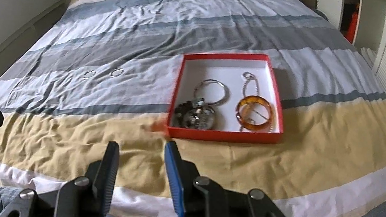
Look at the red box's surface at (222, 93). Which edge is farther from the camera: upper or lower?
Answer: the upper edge
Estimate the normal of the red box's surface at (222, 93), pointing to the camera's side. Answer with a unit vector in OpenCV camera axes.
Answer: (-0.08, -0.62, -0.78)
